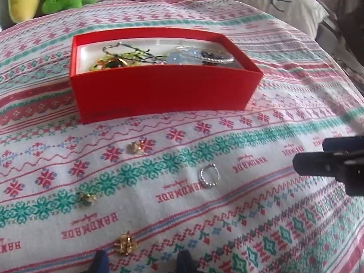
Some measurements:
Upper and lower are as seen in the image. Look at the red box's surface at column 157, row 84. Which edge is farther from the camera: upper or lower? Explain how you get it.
Normal (right, down, forward): [0.30, 0.76, -0.57]
Result: lower
